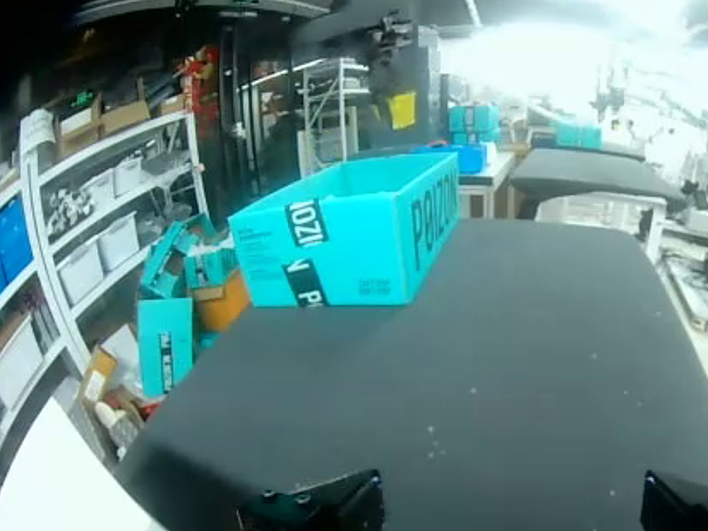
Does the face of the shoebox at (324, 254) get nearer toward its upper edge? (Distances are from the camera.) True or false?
true
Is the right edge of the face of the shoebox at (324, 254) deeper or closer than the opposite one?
closer
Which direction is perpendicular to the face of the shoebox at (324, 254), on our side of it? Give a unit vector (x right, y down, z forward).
x=-0.38, y=0.43, z=-0.82
